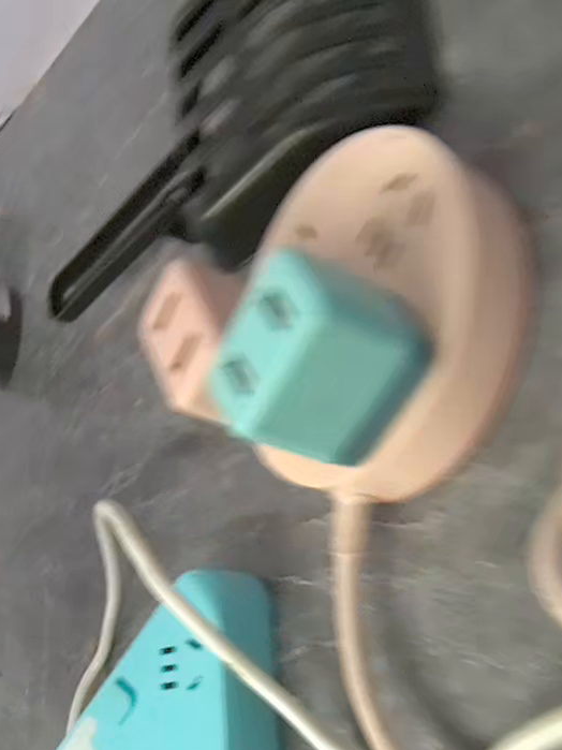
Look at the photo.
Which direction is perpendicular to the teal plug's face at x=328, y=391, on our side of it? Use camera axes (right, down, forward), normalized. (0.38, 0.58, -0.72)
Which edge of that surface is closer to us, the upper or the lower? the upper edge
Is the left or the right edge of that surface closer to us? the left edge
